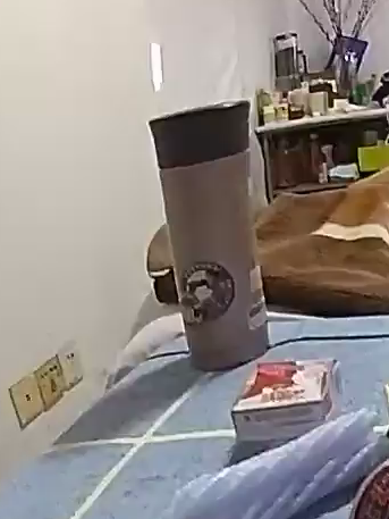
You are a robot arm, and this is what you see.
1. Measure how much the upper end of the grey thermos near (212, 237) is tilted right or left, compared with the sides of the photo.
7° left.
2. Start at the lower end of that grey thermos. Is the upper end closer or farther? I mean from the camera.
Closer.
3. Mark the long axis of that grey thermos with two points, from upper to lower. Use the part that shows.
(201, 106) and (231, 368)
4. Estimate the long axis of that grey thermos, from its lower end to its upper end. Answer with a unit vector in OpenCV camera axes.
(-0.18, -0.97, -0.18)
